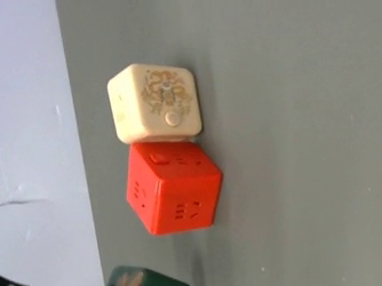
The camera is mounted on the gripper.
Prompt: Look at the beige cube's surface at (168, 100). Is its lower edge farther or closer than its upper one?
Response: Closer.

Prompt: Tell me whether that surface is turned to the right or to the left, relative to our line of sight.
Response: Right.

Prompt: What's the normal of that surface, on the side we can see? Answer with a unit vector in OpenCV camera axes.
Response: (0.41, -0.18, -0.89)

